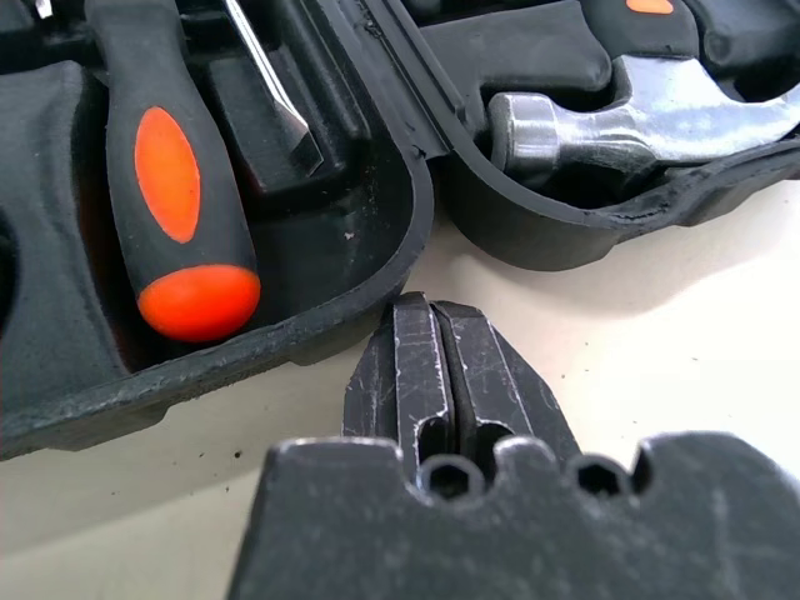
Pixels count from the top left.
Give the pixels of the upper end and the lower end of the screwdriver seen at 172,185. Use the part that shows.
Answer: 132,0 and 207,340
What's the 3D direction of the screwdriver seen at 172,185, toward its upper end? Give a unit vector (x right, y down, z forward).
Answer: (-0.36, -0.84, 0.40)
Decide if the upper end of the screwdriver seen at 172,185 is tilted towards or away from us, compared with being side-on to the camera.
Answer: away from us
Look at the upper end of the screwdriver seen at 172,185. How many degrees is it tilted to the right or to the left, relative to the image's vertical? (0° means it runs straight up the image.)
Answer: 12 deg to the left
